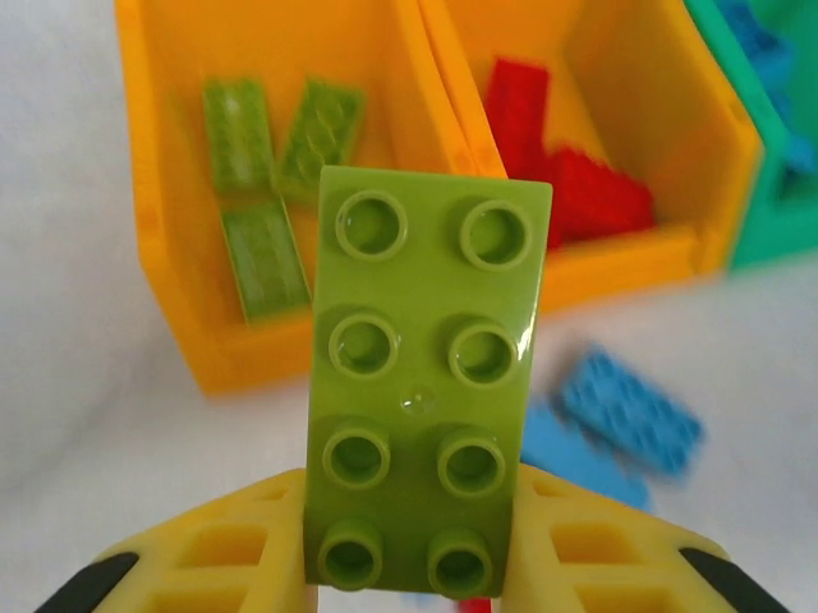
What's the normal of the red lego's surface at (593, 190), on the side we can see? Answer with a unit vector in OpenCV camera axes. (0.18, -0.03, -0.98)
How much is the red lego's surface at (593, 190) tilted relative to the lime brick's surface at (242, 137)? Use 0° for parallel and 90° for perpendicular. 15 deg
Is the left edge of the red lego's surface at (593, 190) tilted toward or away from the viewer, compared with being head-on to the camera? Toward the viewer
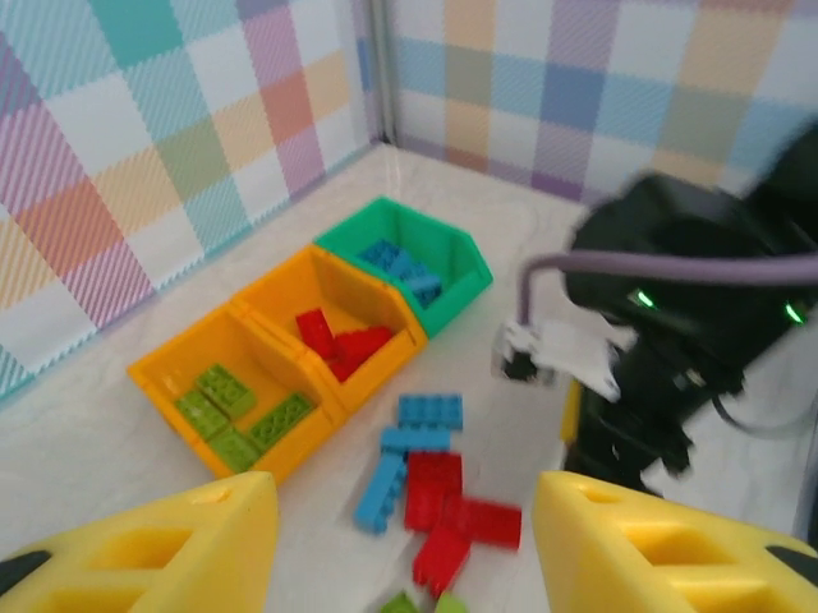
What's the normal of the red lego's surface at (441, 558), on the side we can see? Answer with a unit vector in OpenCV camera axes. (-0.06, -0.70, -0.71)
